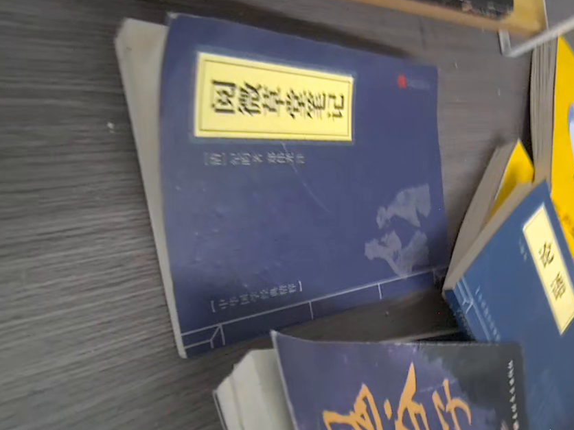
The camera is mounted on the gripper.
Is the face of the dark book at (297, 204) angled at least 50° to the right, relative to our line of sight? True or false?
False
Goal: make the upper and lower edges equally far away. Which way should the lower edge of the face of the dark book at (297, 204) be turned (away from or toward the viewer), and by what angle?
0°
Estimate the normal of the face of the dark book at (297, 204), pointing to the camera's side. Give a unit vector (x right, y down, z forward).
x=0.56, y=0.01, z=-0.83
